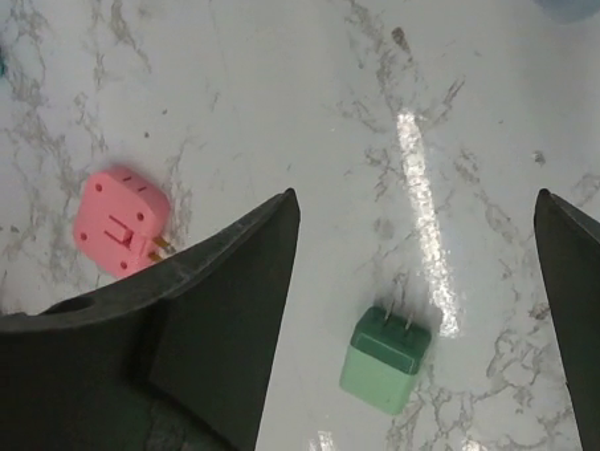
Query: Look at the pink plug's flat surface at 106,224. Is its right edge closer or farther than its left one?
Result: Closer.
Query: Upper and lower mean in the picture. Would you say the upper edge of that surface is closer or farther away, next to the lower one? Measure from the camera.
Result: Closer.
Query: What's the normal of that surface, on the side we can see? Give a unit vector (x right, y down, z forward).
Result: [-0.47, 0.33, -0.82]
